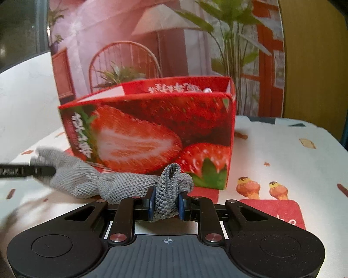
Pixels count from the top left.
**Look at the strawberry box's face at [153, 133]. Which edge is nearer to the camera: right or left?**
Right.

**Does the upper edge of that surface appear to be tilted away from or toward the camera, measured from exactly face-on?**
Toward.

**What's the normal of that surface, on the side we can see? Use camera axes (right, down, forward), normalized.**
[-0.33, 0.43, -0.84]

